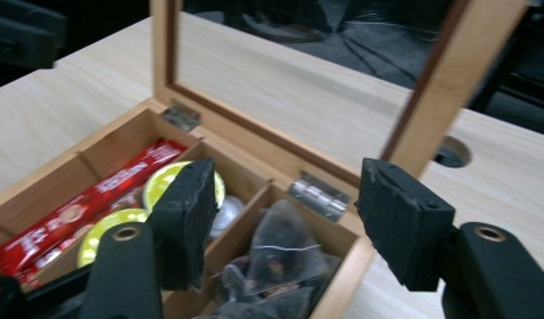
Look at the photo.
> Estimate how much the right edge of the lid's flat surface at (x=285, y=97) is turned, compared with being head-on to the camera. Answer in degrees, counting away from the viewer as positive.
-29
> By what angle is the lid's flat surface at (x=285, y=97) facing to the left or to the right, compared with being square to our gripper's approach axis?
33° left
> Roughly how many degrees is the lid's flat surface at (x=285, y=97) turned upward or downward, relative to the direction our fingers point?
1° down
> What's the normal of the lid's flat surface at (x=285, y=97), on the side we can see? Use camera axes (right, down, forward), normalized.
x=-0.52, y=0.27, z=-0.81
